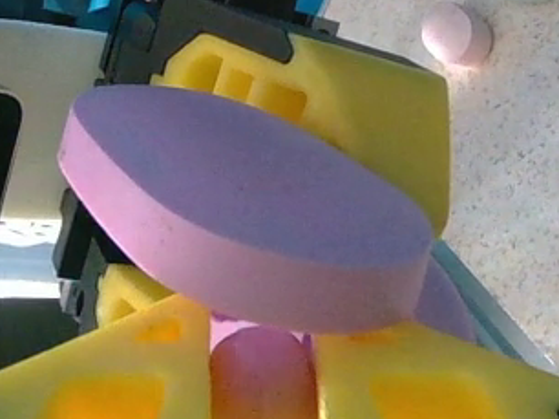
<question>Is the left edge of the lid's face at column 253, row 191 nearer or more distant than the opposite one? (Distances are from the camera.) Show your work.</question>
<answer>Normal (right, down, forward): (0.26, -0.86, -0.43)
Result: nearer</answer>
